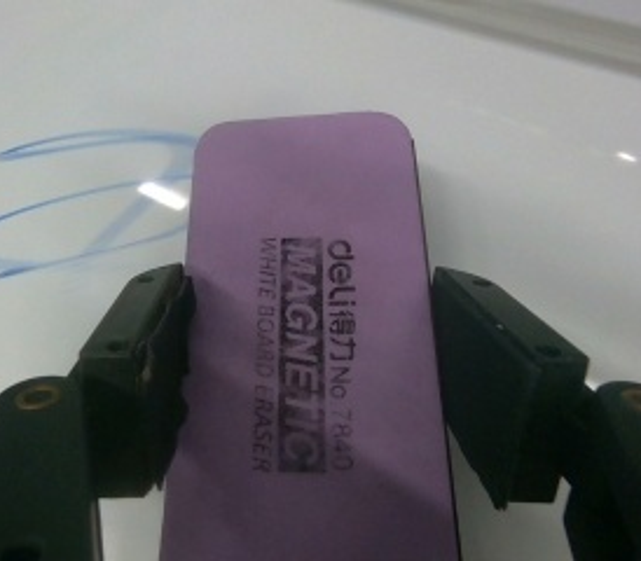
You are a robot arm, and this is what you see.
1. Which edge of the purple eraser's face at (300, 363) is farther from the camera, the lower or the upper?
the upper edge
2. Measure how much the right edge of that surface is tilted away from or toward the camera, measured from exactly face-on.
2° toward the camera
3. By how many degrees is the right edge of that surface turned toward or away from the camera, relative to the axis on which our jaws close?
7° toward the camera
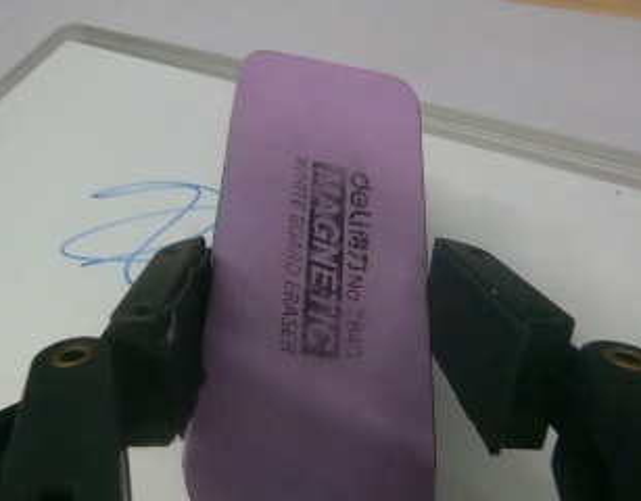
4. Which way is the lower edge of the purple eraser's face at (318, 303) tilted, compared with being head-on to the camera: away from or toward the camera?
toward the camera
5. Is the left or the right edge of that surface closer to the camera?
the left edge
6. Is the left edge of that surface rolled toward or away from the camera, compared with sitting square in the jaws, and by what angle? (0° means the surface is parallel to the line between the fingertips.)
3° toward the camera
